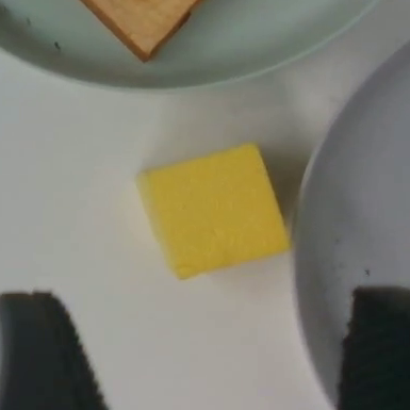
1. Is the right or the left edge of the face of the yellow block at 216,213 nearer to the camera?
left
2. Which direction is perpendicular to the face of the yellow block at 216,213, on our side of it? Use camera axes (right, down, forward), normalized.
x=0.13, y=-0.01, z=-0.99
